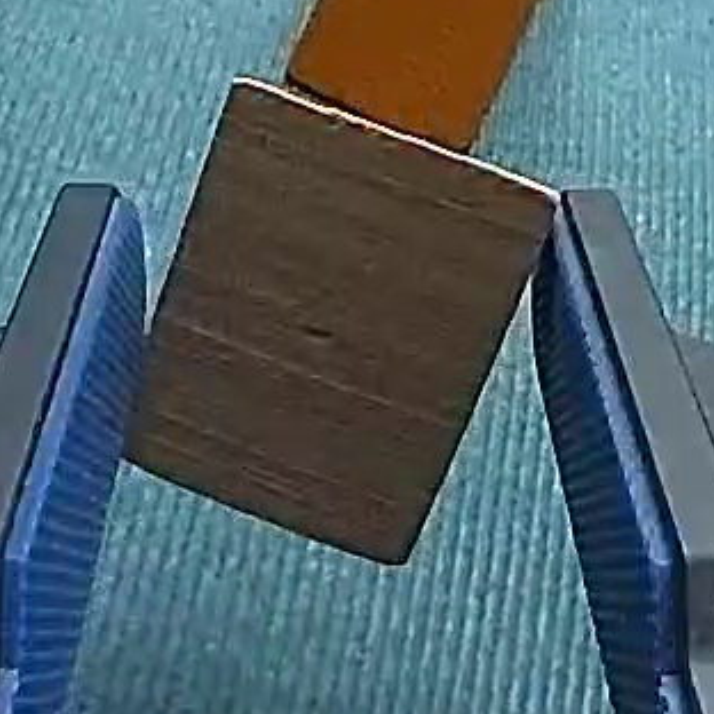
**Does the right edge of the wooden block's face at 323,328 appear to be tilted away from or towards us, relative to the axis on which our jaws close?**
towards

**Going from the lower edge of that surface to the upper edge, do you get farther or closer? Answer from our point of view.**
closer

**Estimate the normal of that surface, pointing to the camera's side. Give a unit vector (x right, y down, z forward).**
x=-0.17, y=0.34, z=-0.92

